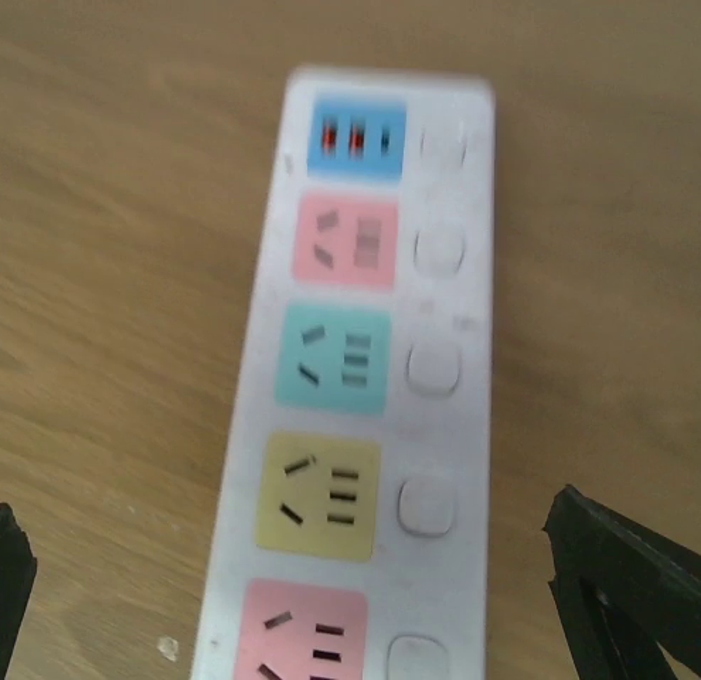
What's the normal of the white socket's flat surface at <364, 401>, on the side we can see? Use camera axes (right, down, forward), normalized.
[0.09, -0.33, -0.94]
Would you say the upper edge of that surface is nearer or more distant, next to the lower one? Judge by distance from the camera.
more distant
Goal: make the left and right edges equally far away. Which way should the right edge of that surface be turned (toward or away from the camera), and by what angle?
turn it 7° toward the camera
